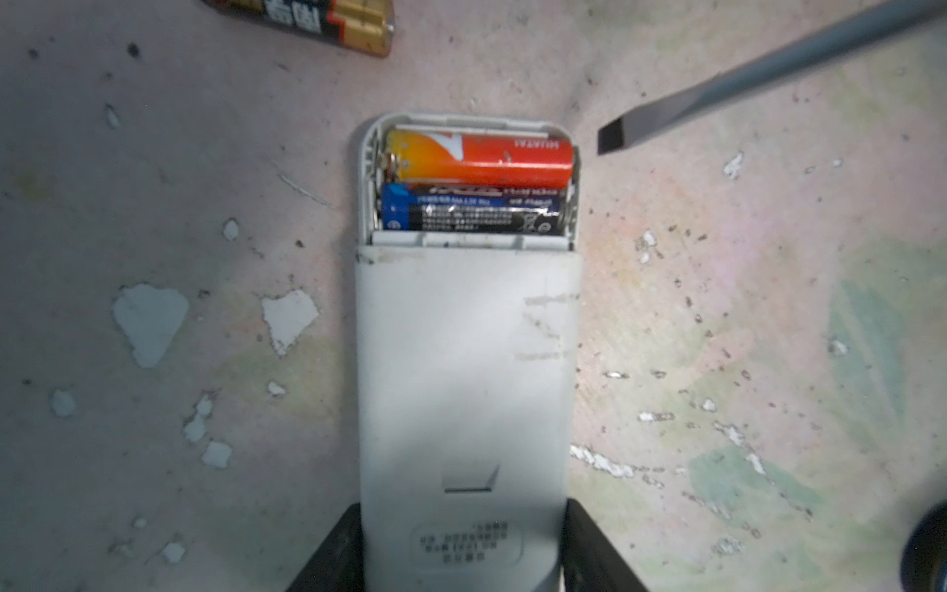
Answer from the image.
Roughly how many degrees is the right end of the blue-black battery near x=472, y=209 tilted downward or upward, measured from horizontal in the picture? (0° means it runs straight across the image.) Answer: 0°
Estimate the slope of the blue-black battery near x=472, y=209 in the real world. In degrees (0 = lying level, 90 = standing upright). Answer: 2°
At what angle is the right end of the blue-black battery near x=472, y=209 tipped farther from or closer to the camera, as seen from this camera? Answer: 9° farther
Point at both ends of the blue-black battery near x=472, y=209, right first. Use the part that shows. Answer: x=566, y=209 and x=379, y=209
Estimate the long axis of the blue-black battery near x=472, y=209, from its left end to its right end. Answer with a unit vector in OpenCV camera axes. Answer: [0.99, -0.02, 0.14]
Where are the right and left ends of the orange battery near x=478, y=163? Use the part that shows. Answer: x=572, y=170 and x=385, y=156
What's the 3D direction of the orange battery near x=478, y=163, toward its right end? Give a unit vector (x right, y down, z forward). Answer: [0.99, 0.04, 0.11]
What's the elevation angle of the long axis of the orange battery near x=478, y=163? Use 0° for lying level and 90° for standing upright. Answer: 0°
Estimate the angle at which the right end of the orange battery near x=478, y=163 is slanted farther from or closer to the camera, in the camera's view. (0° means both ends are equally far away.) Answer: 6° farther
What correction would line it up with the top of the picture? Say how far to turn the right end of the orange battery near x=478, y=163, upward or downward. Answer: turn it 4° up
